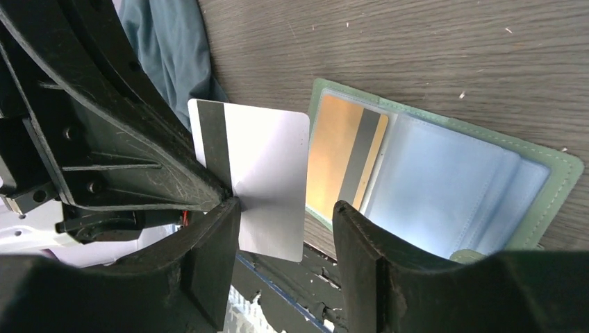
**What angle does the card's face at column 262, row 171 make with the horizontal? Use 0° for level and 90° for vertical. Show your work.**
Normal (right, down, forward): x=-0.25, y=0.45, z=-0.86
Up: x=-0.76, y=0.06, z=-0.65
Result: 39 degrees

